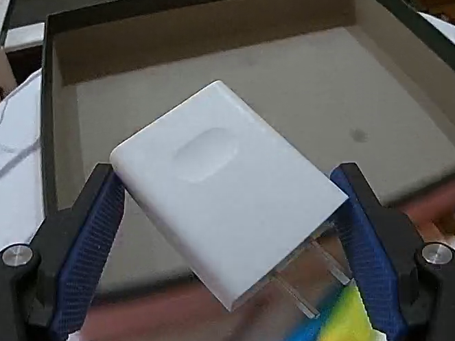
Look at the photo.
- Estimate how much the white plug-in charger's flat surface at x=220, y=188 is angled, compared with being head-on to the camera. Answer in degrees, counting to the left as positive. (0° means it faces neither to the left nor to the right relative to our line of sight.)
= 0
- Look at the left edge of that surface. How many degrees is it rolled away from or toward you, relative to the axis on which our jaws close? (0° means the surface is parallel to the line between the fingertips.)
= away by 1 degree
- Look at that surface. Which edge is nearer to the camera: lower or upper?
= lower
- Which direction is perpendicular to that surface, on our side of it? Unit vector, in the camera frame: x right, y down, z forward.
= (0.01, -0.47, -0.88)
